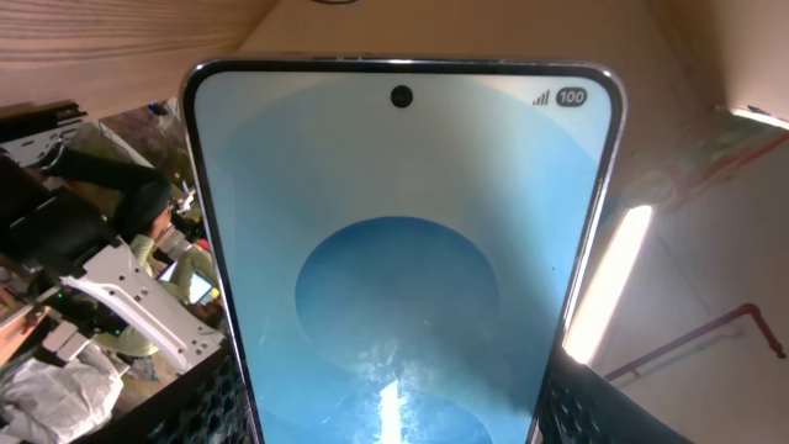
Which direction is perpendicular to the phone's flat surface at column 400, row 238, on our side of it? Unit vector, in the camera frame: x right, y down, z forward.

x=0.00, y=0.36, z=-0.93

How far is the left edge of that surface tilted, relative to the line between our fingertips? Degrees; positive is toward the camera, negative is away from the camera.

0

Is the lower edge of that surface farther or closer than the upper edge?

farther

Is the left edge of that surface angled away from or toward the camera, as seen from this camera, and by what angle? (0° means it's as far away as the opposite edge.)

1 degree toward

